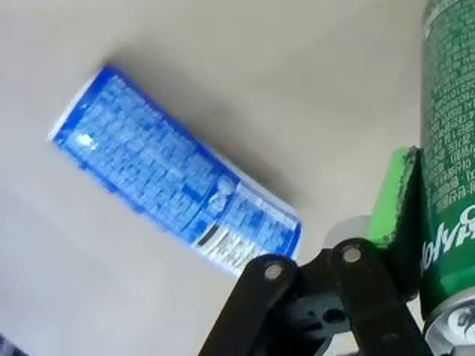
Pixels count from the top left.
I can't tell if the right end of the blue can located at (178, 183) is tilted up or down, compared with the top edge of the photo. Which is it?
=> Down
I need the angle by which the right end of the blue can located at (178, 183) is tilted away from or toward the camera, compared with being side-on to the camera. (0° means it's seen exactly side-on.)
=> Away by 13 degrees
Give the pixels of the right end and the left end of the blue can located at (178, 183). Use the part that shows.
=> (293, 256) and (71, 99)
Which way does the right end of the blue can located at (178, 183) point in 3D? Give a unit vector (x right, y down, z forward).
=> [0.80, 0.53, 0.28]
